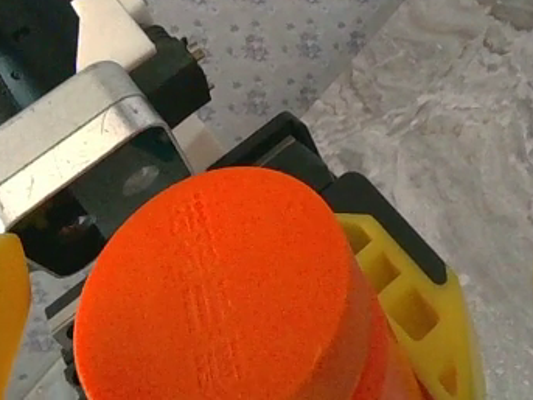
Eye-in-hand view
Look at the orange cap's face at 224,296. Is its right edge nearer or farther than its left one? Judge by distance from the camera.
Nearer
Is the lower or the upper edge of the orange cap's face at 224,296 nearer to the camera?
Lower
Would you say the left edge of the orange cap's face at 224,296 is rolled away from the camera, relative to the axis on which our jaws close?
Yes
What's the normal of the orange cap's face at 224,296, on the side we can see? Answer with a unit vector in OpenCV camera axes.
x=-0.27, y=-0.51, z=-0.82
